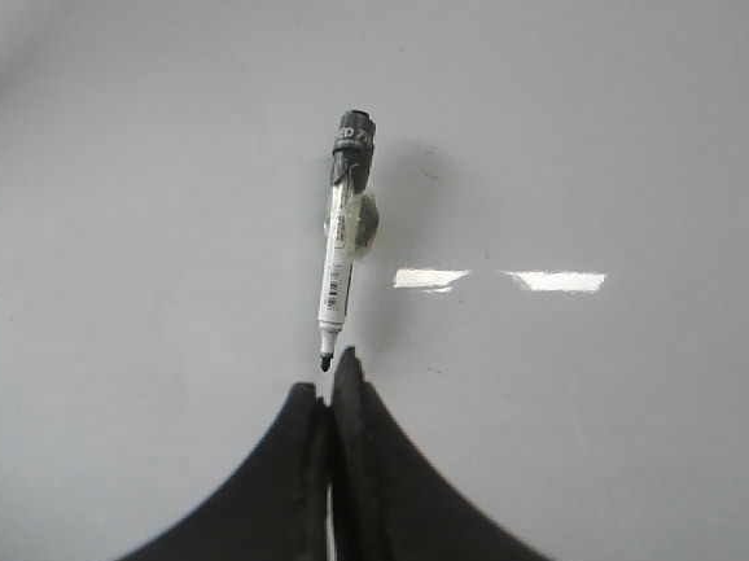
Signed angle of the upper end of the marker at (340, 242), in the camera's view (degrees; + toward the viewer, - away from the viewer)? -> 12
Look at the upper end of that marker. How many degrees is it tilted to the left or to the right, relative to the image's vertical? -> 6° right
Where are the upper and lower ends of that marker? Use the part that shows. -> (355, 110) and (326, 371)
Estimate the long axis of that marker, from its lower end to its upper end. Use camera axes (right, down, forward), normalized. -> [0.12, -0.96, -0.24]
